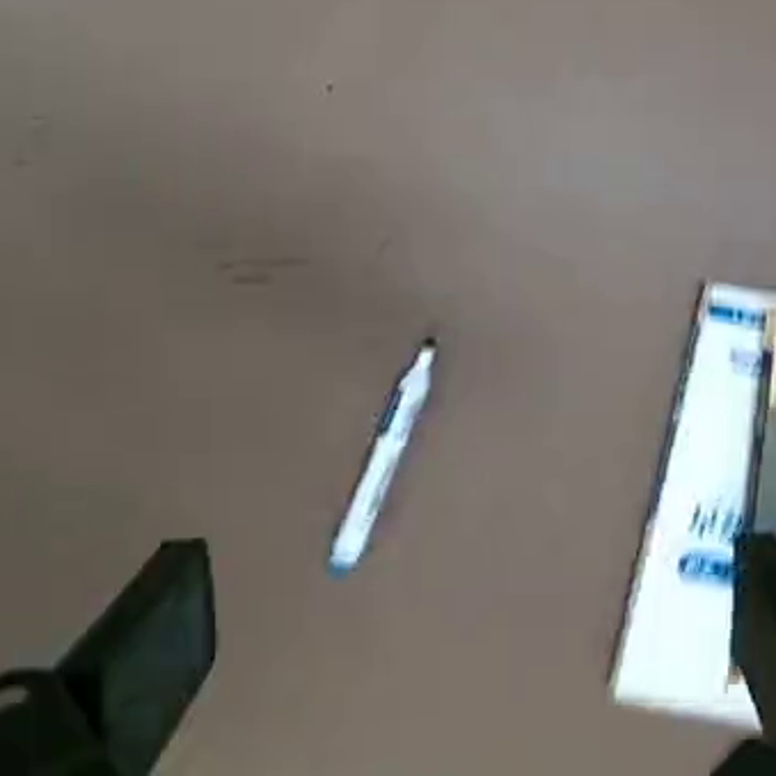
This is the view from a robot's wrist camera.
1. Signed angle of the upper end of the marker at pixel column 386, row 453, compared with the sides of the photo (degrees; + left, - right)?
-21
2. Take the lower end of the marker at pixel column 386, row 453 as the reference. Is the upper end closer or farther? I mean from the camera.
Closer
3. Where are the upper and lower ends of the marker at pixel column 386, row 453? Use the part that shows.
column 431, row 338 and column 337, row 576
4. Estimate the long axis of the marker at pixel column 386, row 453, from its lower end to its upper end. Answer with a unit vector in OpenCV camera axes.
(0.35, -0.91, -0.23)
